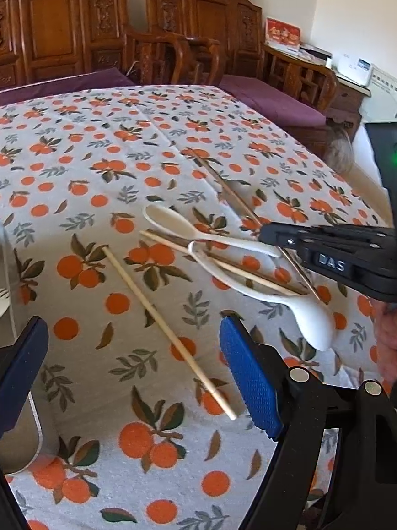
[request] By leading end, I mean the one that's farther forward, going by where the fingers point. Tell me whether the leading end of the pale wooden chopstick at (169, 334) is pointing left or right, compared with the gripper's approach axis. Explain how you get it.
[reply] Ends: upper (103, 246); lower (236, 419)
Axis, lower to upper (right, down, forward): x=-0.64, y=-0.68, z=0.36
Fingers: x=-0.22, y=-0.33, z=0.92
Result: Left.
